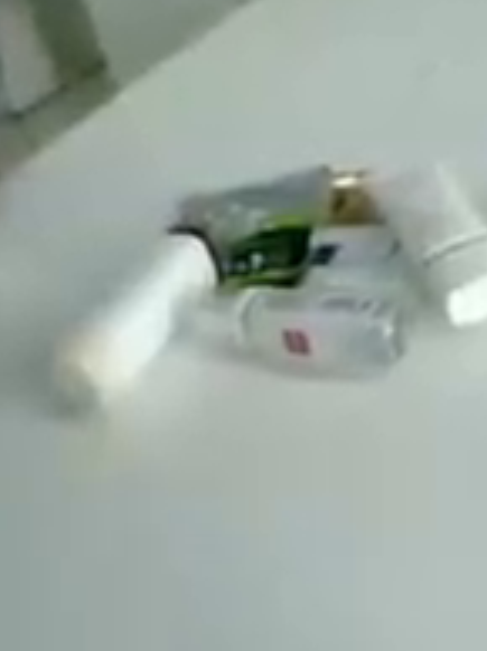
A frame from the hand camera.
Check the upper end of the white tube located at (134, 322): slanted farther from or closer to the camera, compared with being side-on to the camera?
farther from the camera

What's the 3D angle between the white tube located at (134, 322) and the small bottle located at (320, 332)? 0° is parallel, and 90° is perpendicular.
89 degrees

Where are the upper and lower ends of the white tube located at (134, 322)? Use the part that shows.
(203, 243) and (64, 401)

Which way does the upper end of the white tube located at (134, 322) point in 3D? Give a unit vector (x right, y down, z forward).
(0.47, -0.68, 0.56)

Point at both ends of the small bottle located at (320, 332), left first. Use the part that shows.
(234, 320) and (405, 342)

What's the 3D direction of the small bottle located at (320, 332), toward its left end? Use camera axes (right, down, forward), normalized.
(-0.81, -0.13, 0.57)

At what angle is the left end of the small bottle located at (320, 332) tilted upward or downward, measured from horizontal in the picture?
7 degrees upward

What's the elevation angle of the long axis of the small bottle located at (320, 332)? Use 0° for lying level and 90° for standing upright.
0 degrees

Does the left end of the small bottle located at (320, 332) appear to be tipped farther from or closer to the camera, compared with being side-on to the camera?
farther from the camera

